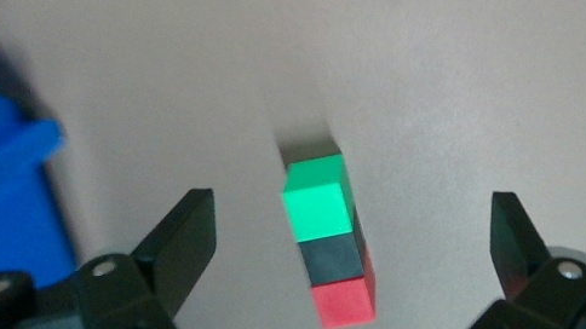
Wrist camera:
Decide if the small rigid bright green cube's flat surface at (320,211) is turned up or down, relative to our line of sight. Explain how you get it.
Normal (right, down, forward): [-0.14, 0.44, -0.89]
Result: down
